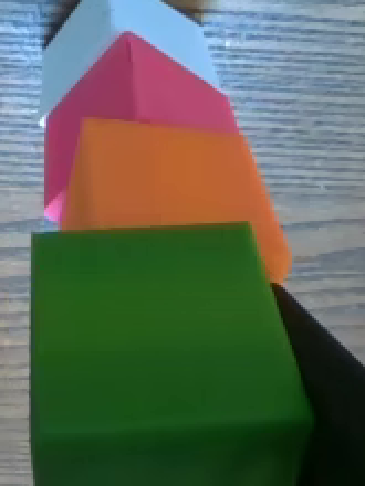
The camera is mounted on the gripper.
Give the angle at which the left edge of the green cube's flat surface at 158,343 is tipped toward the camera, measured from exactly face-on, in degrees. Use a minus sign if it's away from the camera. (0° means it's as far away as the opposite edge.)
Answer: 5
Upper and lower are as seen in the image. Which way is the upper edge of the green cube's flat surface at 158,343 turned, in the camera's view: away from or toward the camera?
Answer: away
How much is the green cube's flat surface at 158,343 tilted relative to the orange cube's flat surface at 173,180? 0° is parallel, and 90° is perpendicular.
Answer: 14 deg
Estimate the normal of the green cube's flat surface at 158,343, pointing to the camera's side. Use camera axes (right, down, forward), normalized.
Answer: [0.10, -0.61, -0.79]
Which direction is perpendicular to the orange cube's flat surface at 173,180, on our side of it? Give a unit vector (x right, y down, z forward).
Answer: [0.32, -0.65, -0.69]
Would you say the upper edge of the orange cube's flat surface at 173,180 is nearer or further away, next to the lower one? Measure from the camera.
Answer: further away
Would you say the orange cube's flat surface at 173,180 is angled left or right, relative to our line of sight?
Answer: right
